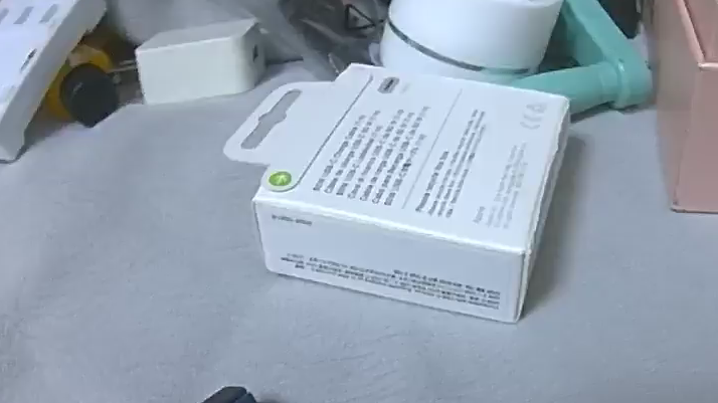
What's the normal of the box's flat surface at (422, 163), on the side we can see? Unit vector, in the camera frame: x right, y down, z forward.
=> (-0.09, -0.78, -0.62)
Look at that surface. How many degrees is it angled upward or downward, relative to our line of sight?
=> Up by 54 degrees.
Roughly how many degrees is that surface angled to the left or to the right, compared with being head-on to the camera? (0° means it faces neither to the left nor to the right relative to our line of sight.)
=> Left by 4 degrees.
